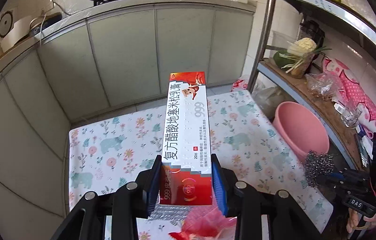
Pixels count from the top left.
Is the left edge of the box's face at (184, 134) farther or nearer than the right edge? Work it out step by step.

Normal (right, down, forward): [-0.13, -0.51, -0.85]
Result: farther

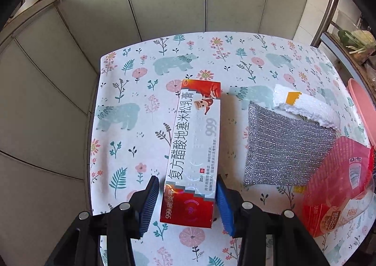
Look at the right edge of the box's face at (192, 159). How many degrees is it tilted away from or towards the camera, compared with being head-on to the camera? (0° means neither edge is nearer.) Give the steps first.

Normal (right, down, forward): [-0.06, -0.38, -0.92]
Result: 2 deg towards

